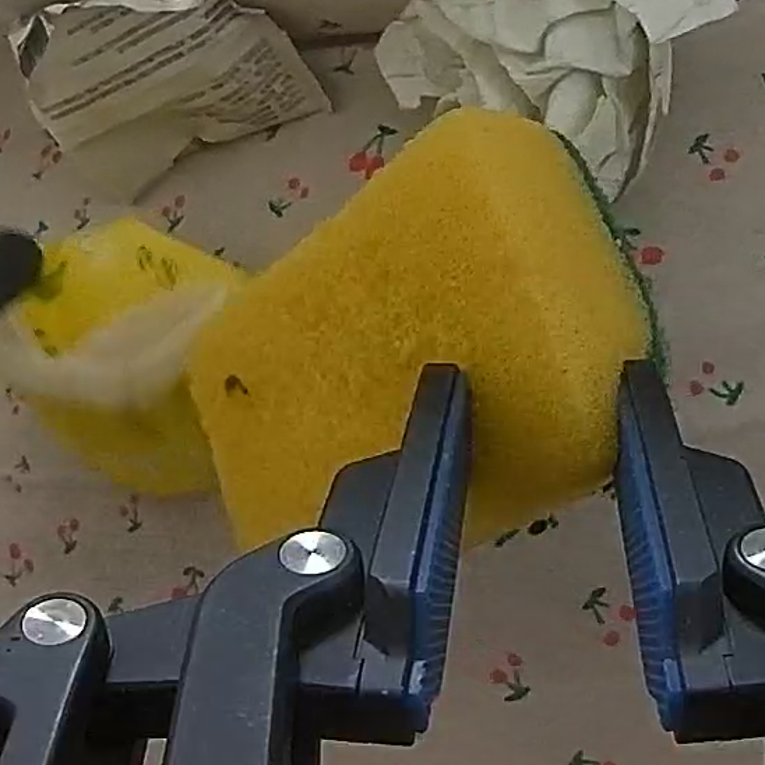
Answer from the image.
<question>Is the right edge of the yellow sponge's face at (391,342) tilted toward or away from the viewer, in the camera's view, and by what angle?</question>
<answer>42° toward the viewer</answer>
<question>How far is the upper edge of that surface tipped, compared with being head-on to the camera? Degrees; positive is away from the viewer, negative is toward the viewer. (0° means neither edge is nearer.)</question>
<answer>-1</answer>
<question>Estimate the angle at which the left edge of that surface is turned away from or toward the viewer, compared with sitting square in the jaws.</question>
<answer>32° away from the viewer</answer>
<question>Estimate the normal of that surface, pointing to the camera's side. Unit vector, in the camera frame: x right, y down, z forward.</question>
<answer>x=-0.68, y=0.05, z=-0.73</answer>
